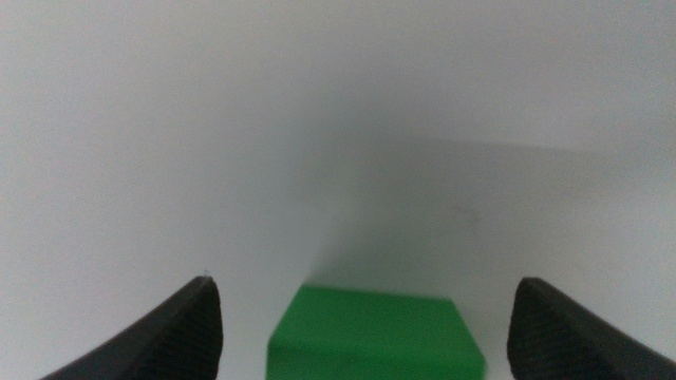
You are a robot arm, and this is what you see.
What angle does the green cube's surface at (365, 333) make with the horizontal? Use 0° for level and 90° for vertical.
85 deg

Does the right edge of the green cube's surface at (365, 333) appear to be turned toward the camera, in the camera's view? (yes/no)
no

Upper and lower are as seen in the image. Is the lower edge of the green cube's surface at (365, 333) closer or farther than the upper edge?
closer

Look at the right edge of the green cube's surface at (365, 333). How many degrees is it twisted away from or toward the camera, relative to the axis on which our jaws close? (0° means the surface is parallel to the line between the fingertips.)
away by 5 deg

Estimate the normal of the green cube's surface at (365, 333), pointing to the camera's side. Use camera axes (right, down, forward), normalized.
x=0.10, y=-0.97, z=-0.23

